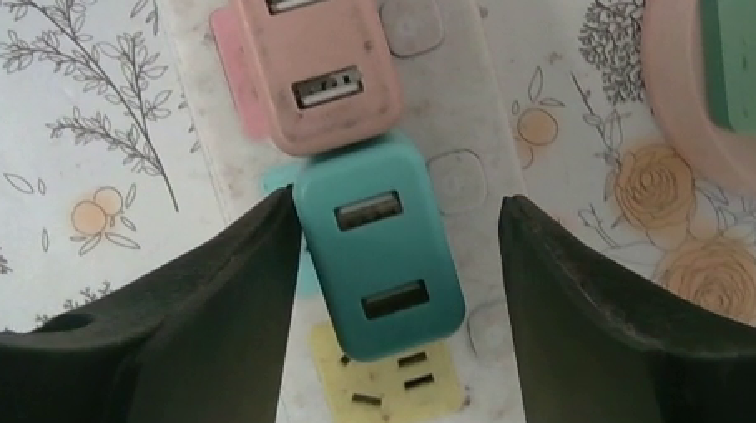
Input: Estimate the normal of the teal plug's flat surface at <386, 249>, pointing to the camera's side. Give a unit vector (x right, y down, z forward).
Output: x=0.05, y=0.20, z=-0.98
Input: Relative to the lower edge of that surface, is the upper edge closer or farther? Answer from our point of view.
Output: Closer
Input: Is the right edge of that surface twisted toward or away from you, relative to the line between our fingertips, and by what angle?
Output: 6° away from me
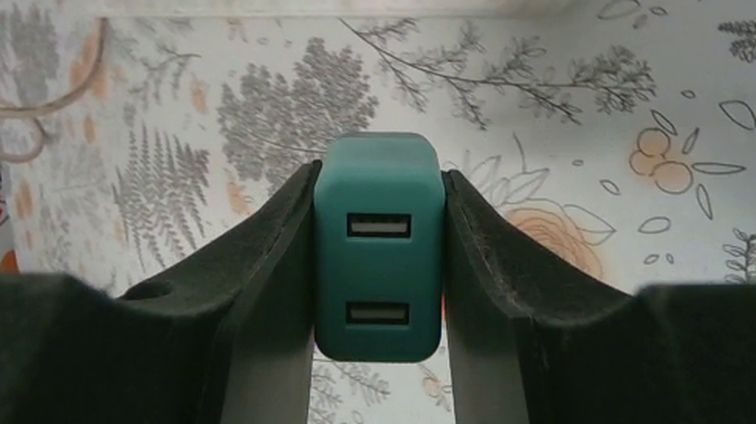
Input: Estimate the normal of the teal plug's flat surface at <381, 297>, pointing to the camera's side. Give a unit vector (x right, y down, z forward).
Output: x=0.02, y=0.33, z=-0.94
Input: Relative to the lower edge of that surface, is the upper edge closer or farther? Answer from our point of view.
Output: Closer
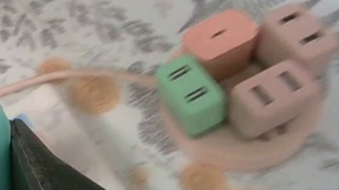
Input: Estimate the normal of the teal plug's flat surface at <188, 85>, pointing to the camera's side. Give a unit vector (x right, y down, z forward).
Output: x=-0.11, y=-0.39, z=-0.92
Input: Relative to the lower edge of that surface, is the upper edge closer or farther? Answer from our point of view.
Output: Farther
